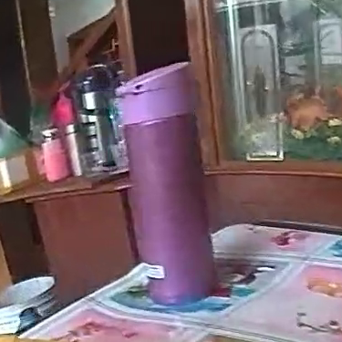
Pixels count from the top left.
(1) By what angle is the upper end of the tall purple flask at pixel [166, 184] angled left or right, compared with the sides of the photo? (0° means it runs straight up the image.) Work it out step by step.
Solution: Ends: upper [145, 68]; lower [190, 302]
Result: Left by 11 degrees
